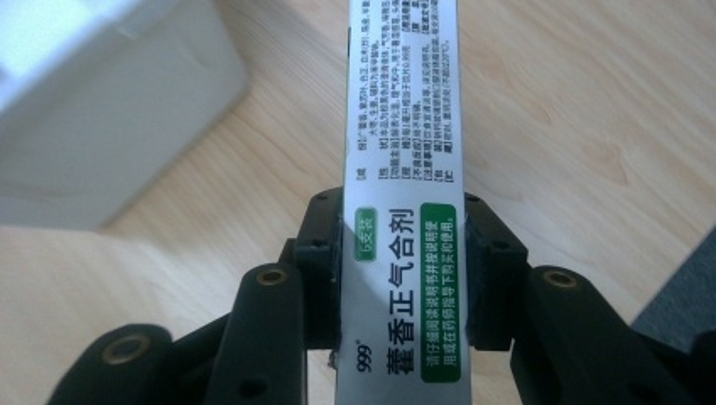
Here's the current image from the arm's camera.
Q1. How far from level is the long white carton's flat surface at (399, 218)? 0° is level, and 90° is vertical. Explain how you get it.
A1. Normal (right, down, forward): [0.02, -0.23, -0.97]
Up: [0.01, -0.17, -0.99]
Result: 4 degrees

